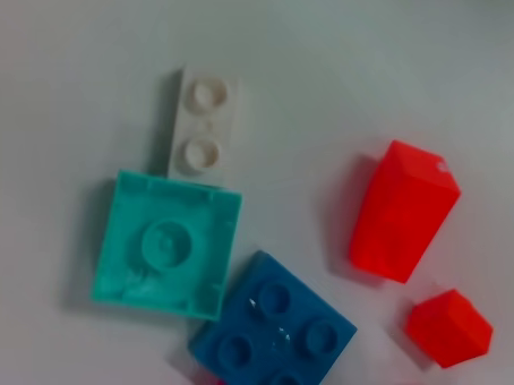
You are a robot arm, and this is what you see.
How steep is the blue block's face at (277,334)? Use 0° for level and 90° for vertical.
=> 2°
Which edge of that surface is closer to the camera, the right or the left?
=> The left edge
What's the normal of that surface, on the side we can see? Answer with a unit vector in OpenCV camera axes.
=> x=0.18, y=-0.02, z=-0.98
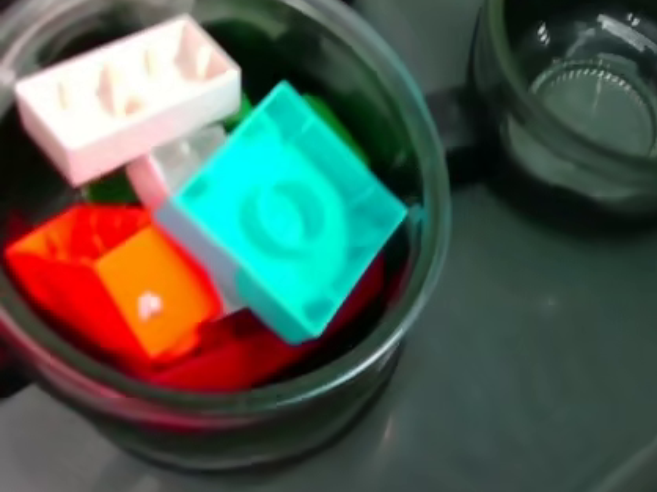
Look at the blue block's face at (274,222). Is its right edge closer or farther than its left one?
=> Farther
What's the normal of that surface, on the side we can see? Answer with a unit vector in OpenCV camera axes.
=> x=0.52, y=-0.34, z=-0.78
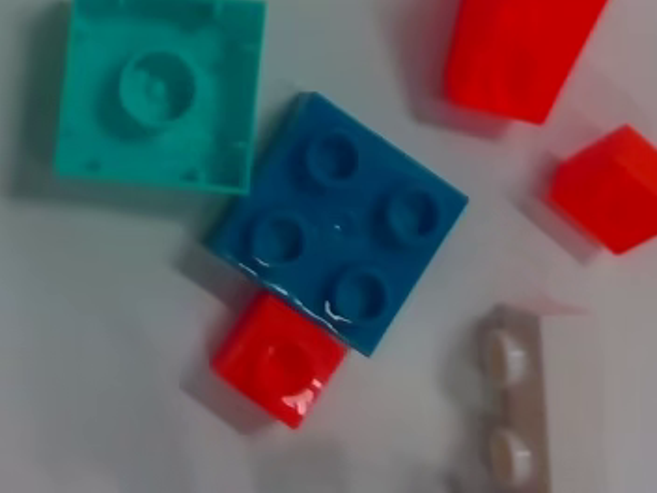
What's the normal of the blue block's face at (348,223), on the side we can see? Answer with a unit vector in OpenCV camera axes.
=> x=0.24, y=0.09, z=-0.97
